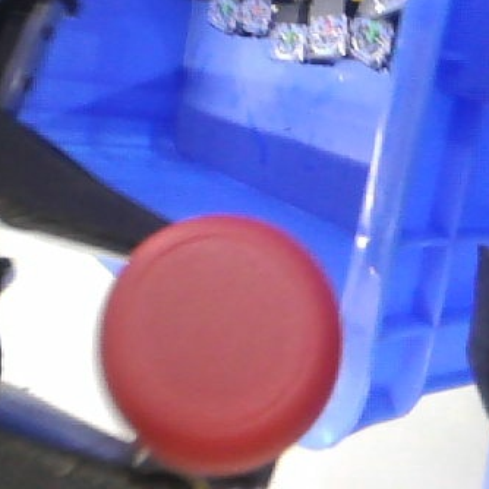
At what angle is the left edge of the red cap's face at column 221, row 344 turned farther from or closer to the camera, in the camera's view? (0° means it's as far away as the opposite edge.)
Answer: farther by 1 deg
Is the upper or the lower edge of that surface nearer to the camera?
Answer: lower
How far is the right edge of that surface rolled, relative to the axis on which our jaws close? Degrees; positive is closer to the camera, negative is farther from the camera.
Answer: 0
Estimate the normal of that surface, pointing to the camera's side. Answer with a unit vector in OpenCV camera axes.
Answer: [0.01, -0.32, -0.95]
